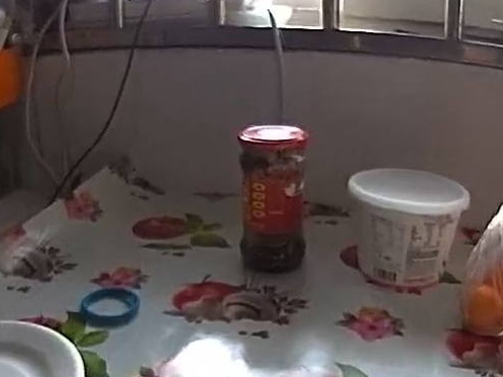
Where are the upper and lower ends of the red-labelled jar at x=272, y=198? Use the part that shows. x=272, y=124 and x=272, y=272
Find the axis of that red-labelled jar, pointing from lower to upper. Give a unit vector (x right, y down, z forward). [-0.01, -0.95, -0.31]
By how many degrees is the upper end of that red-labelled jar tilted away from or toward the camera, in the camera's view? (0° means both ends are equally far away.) Toward the camera by 19°.
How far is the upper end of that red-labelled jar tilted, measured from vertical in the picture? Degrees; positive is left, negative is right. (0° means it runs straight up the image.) 0
